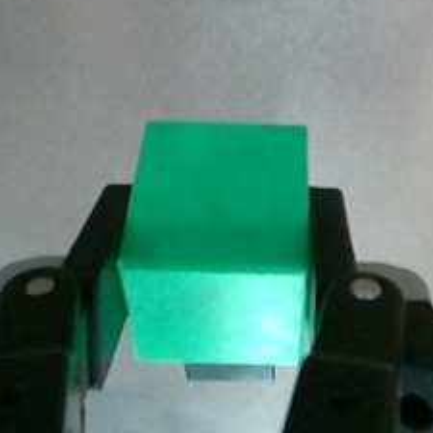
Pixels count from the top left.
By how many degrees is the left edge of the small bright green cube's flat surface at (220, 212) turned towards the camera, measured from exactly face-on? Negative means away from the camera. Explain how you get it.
Normal (right, down, forward): [-0.09, -0.63, -0.77]
Result: -7
